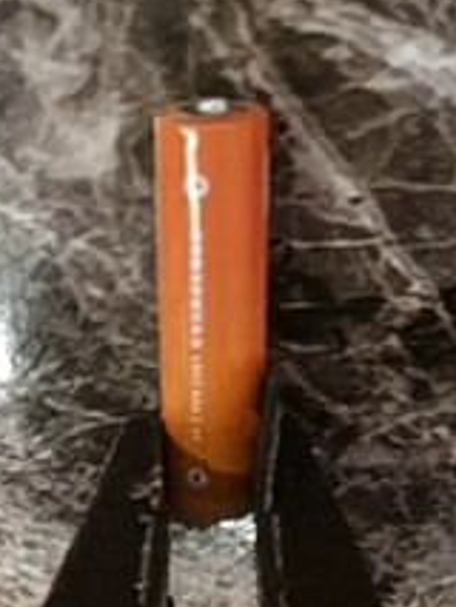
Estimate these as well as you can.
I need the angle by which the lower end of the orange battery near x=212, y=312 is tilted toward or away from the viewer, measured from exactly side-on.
22 degrees away from the viewer
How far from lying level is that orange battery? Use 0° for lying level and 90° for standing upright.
5 degrees
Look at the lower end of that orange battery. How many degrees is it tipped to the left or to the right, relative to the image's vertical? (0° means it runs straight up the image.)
1 degree to the left
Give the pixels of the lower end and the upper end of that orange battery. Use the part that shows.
x=208, y=523 and x=217, y=100
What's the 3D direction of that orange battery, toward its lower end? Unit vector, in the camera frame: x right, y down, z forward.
(-0.02, 0.94, 0.35)
